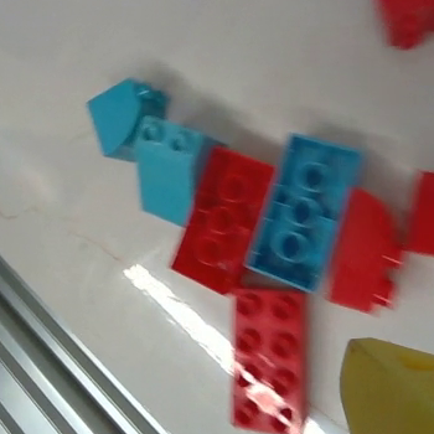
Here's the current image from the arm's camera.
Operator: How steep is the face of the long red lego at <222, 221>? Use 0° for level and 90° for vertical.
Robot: 2°.
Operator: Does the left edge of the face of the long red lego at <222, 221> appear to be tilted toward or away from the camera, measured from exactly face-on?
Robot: Away from the camera.
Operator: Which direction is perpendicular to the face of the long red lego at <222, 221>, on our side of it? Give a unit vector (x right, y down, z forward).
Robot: [-0.30, 0.00, -0.95]
